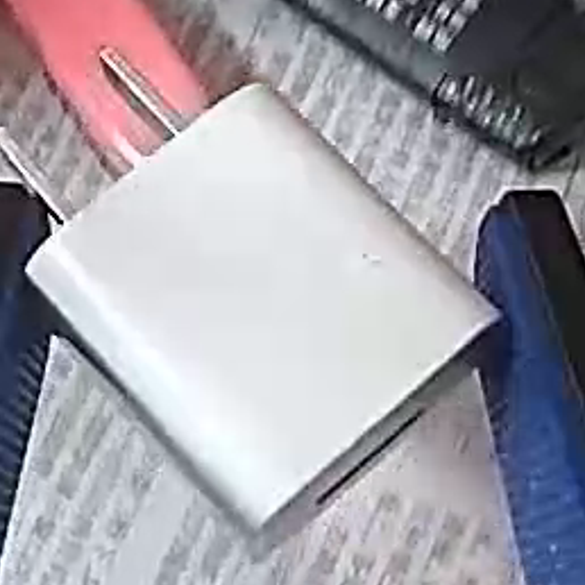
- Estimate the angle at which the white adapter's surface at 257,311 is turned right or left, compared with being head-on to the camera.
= 3 degrees left
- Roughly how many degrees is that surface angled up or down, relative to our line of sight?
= 14 degrees up
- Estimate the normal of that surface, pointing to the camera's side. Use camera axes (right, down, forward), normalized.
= (-0.03, -0.26, -0.96)
